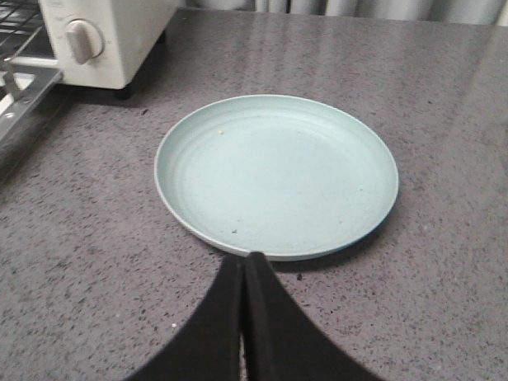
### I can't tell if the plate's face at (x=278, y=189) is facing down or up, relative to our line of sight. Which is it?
up

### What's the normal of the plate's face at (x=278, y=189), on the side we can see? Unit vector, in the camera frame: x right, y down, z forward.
[0.04, -0.70, -0.71]

